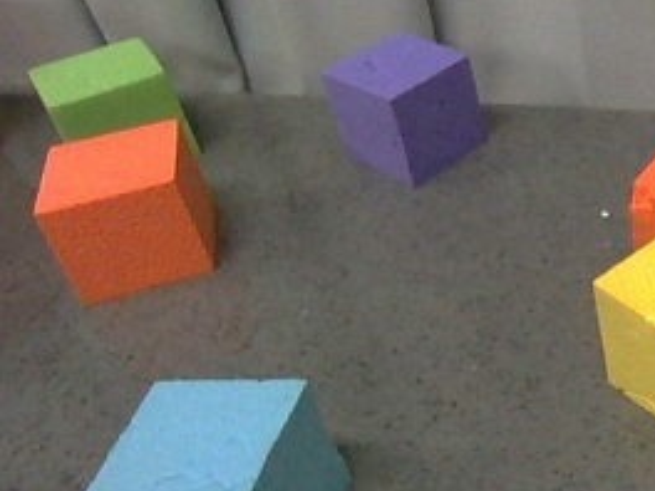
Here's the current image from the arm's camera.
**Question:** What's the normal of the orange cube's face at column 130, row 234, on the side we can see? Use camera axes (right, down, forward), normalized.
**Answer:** (0.11, 0.59, -0.80)

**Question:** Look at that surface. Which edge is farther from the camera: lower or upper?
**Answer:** the lower edge

